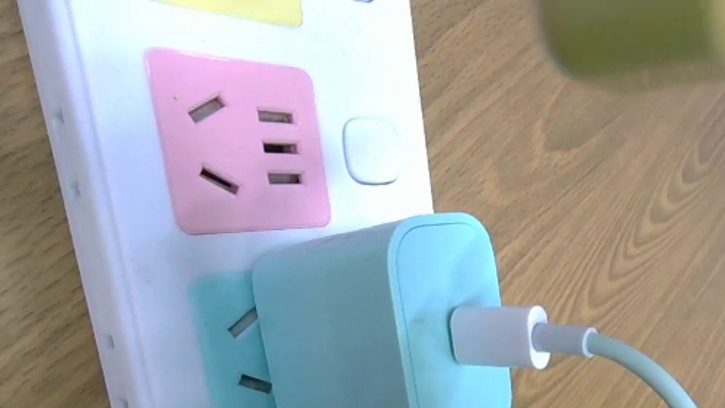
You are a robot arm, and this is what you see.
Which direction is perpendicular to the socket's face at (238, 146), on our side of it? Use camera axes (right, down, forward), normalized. x=0.52, y=-0.14, z=-0.84
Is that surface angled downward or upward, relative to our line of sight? Up
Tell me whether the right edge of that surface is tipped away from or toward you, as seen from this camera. Away
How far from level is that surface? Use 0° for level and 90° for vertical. 2 degrees
